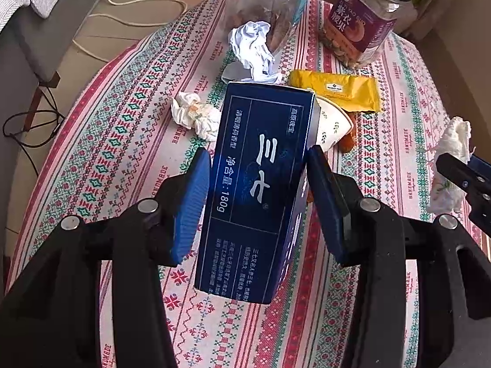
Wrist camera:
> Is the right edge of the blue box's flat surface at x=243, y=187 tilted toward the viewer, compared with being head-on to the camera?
yes
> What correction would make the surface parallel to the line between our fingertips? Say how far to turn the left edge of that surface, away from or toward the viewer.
turn it toward the viewer by 9 degrees
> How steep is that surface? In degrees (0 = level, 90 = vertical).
31 degrees
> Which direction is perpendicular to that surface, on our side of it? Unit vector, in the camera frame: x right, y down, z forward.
x=-0.19, y=0.12, z=-0.97
